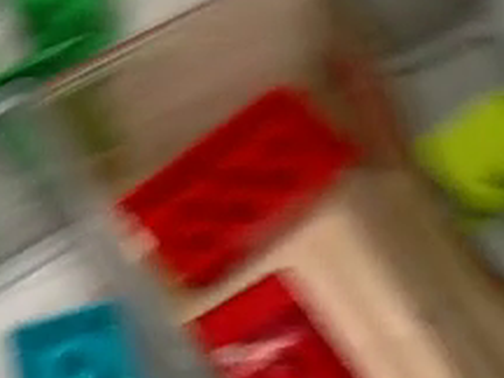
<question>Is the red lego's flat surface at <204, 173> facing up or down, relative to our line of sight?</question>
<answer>Up</answer>
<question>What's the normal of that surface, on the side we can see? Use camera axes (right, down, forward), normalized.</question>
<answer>x=-0.04, y=-0.42, z=-0.90</answer>
